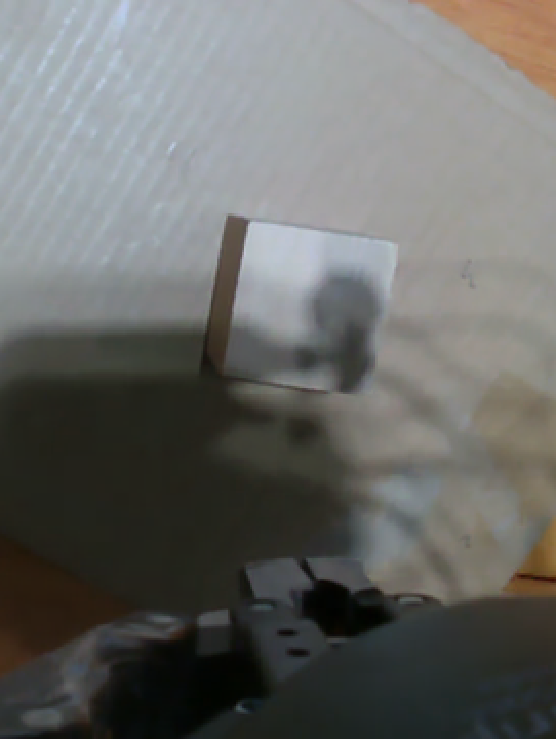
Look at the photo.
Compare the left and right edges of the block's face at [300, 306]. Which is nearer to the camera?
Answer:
Left.
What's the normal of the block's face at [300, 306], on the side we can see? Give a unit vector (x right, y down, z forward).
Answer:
x=0.22, y=0.17, z=-0.96
